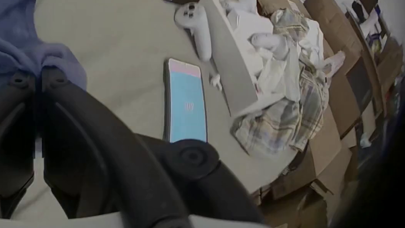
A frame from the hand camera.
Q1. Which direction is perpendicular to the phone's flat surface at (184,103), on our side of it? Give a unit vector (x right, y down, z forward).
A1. x=0.68, y=-0.36, z=-0.64

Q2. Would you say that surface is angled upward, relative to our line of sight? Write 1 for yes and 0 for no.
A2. 1

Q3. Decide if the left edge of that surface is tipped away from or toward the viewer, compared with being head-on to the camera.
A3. Toward.

